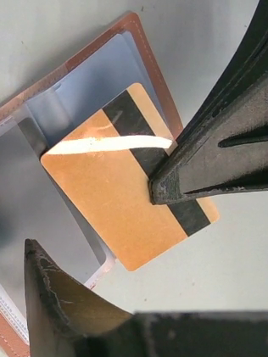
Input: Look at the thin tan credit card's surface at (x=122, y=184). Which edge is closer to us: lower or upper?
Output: The upper edge.
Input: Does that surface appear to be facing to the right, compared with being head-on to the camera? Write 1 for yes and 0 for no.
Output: 1
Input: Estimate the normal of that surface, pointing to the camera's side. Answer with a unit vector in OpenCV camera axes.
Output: x=0.36, y=0.28, z=-0.89
